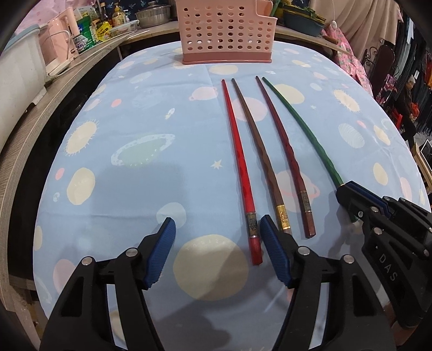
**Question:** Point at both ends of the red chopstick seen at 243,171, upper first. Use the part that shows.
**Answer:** 222,79 and 257,265

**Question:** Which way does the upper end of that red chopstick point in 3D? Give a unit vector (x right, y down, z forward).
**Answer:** [-0.08, -0.86, 0.50]

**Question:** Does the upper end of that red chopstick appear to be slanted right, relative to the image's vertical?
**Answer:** no

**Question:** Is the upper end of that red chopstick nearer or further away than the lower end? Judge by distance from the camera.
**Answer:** further away

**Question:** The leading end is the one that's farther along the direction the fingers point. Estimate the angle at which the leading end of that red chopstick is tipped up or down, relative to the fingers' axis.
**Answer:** up by 45 degrees

